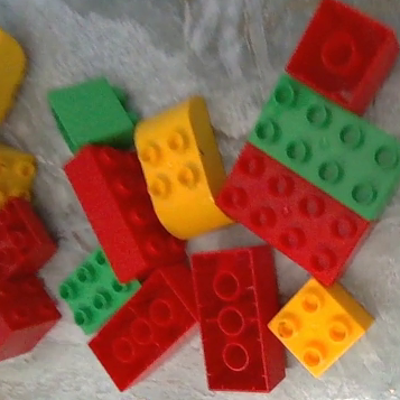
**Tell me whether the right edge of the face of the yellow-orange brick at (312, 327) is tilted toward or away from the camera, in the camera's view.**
Toward.

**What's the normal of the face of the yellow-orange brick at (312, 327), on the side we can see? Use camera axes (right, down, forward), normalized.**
x=-0.53, y=-0.01, z=-0.85

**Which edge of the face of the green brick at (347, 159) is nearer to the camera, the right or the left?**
Right.

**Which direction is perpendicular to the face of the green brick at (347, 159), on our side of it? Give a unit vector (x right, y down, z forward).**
x=-0.53, y=0.02, z=-0.85

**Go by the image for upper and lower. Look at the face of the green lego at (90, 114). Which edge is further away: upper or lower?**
Upper.

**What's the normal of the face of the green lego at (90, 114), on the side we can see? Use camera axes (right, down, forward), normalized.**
x=0.15, y=-0.39, z=-0.91

